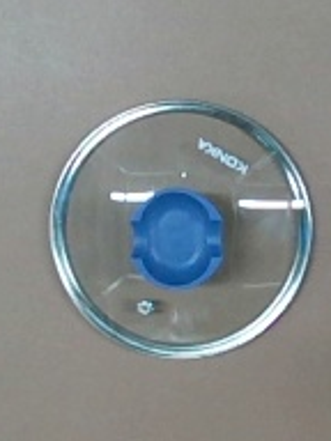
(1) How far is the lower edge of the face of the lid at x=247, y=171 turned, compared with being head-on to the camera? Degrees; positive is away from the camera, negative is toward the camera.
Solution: 3
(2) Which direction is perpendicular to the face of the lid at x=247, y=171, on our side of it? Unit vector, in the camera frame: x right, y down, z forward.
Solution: x=-0.07, y=0.10, z=-0.99
